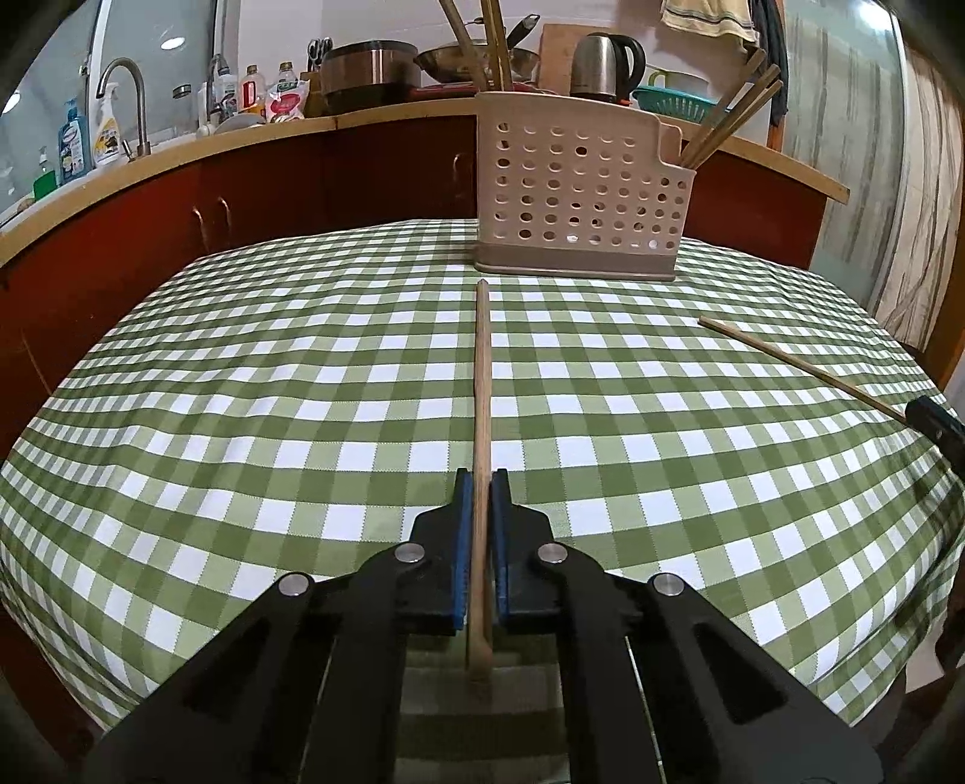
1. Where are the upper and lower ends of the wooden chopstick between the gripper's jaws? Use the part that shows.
(483, 280) and (479, 679)
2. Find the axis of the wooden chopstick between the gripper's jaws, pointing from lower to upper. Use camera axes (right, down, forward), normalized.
[0.01, -0.64, 0.77]
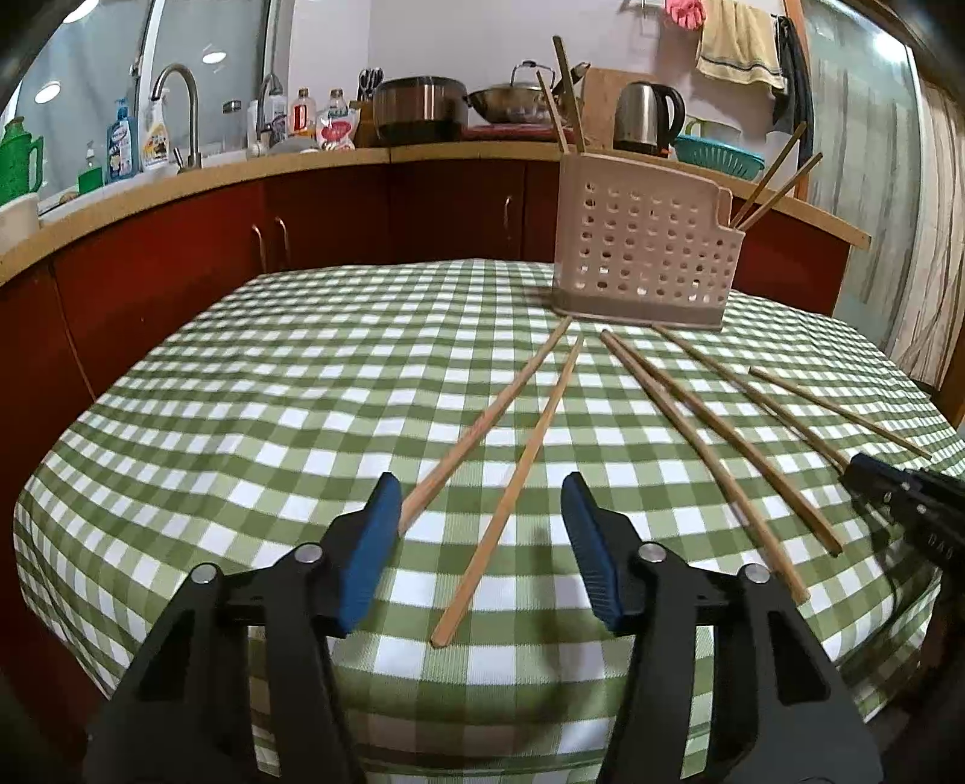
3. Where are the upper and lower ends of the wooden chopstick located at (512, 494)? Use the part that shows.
(580, 335) and (434, 646)
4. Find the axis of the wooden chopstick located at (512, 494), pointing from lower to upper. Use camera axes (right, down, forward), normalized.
[0.38, -0.52, 0.76]
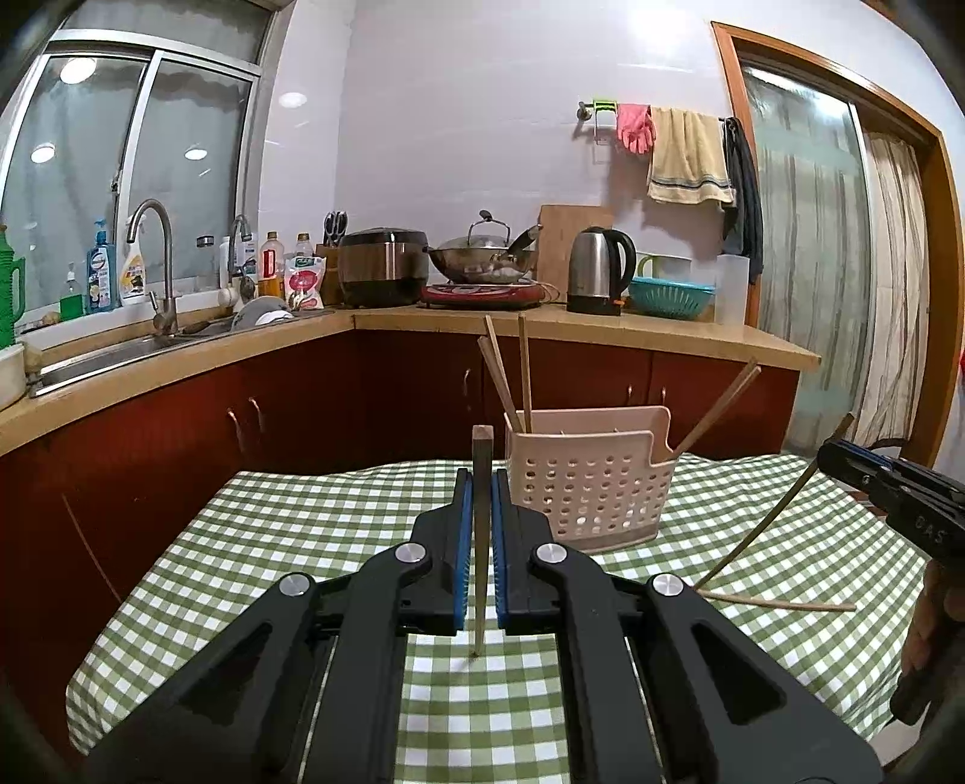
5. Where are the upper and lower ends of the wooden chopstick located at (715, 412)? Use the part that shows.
(758, 362) and (670, 459)
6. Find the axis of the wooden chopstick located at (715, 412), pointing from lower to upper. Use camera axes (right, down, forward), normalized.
[0.43, -0.72, -0.55]
